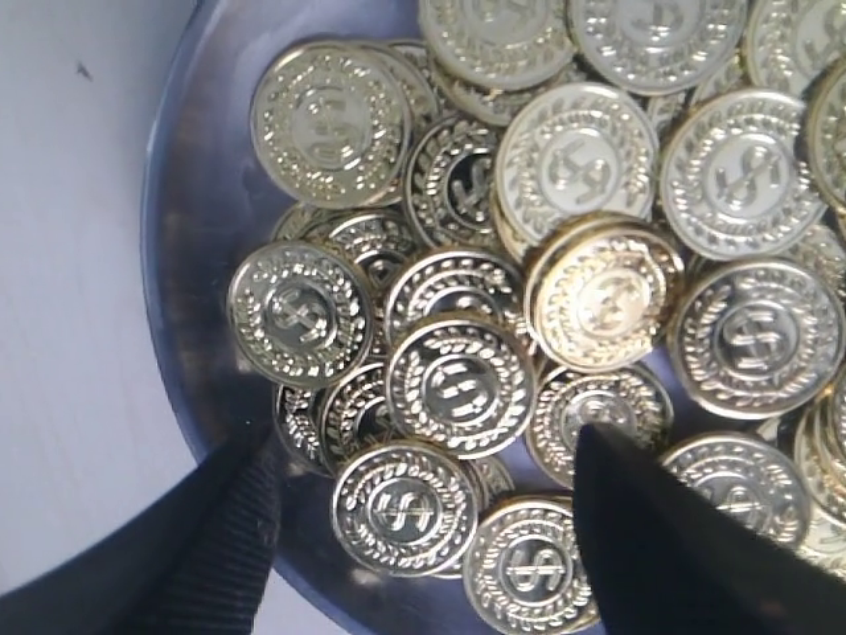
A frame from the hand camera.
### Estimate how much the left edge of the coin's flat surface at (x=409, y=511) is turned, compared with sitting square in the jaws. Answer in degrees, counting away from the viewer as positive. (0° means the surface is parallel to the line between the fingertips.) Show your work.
Normal (right, down, forward): (-0.04, 0.25, -0.97)
Line between the fingertips: (1.00, 0.02, 0.02)
Result: 3

